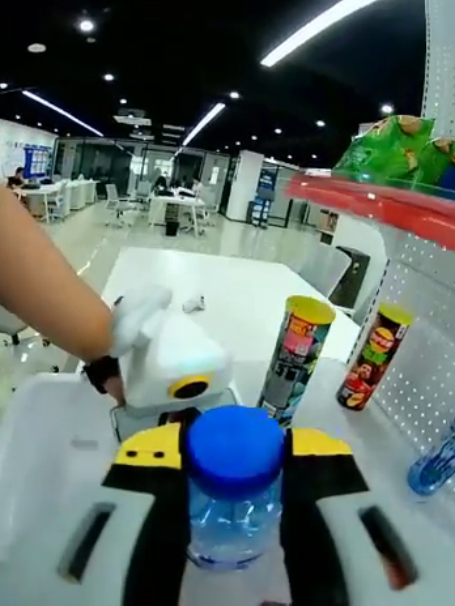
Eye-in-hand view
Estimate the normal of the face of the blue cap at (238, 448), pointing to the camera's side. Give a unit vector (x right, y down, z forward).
(0.12, -0.85, -0.51)
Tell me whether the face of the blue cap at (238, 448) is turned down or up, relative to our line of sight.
Up
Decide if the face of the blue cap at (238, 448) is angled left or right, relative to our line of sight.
Right
